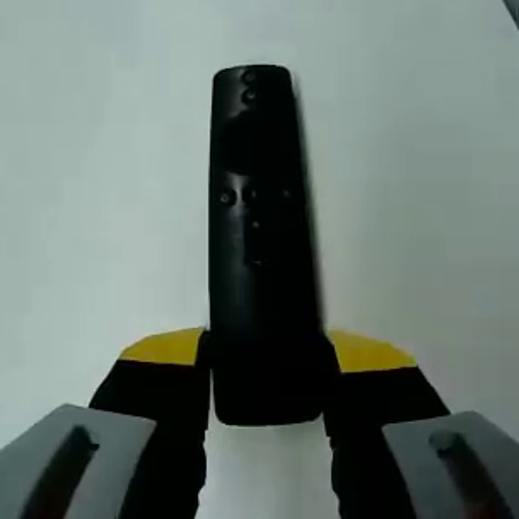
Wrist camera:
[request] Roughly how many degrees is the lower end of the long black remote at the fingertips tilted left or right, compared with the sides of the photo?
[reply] right by 4 degrees
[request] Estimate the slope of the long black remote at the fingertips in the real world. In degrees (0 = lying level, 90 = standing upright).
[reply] 1 degree
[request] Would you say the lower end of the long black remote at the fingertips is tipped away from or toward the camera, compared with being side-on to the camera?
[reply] toward the camera
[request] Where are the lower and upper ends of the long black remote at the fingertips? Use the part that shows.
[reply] (x=275, y=424) and (x=251, y=65)
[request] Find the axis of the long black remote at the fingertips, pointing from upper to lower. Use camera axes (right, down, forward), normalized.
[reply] [0.06, 0.98, -0.20]
